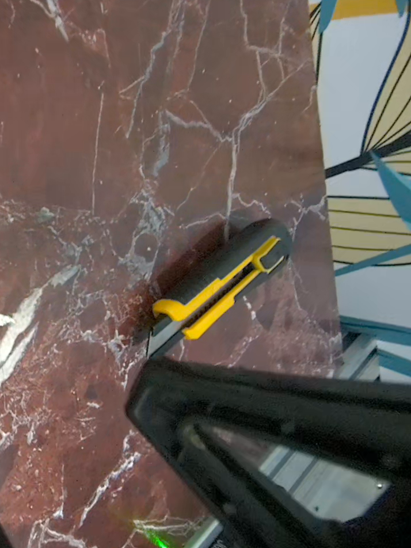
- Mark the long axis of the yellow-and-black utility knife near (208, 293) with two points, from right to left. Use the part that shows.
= (285, 226) and (142, 350)
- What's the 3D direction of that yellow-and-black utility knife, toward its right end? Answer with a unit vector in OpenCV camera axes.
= [0.46, -0.47, 0.75]
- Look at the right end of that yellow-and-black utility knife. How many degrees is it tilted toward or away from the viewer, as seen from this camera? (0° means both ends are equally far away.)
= 49 degrees away
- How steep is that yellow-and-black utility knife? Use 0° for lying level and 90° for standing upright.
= 3 degrees
